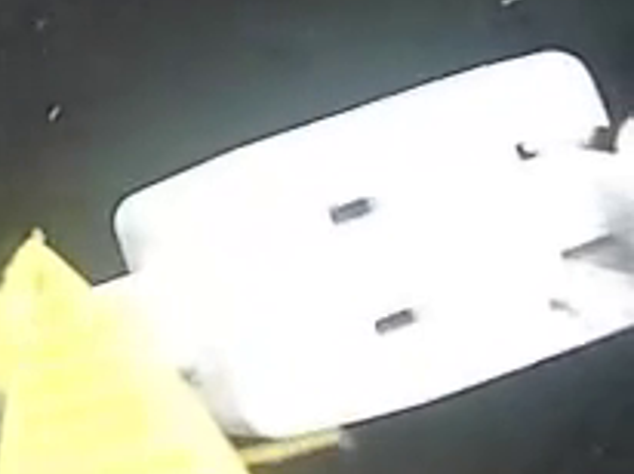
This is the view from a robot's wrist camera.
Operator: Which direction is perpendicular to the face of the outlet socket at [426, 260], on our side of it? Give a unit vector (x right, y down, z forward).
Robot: [0.41, -0.10, -0.91]
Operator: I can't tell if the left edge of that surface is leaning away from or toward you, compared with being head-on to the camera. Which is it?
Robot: Toward.
